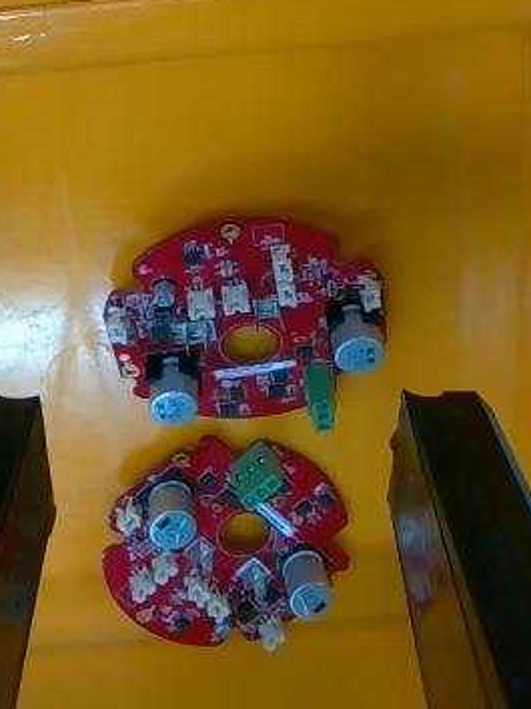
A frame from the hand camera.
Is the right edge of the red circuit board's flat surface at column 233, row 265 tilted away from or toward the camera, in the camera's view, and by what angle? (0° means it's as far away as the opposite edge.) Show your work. Normal (right, down, forward): (0.10, 0.75, -0.65)
Result: Away from the camera by 5°
